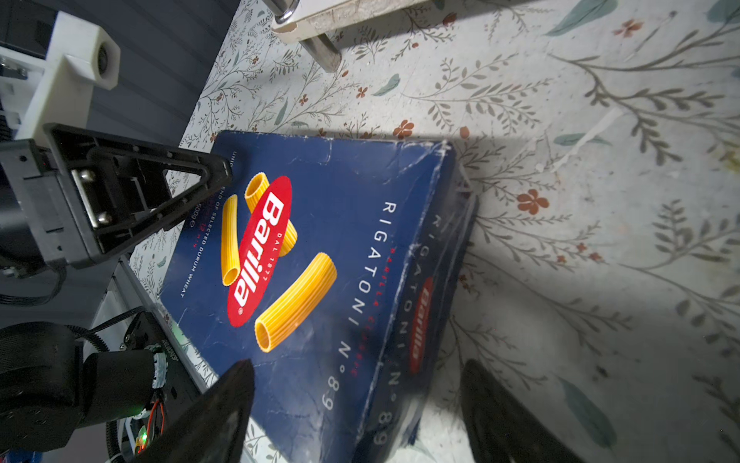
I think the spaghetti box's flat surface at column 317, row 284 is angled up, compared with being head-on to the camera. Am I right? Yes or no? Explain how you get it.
Normal (right, down, forward): (-0.51, -0.26, -0.82)
Result: yes
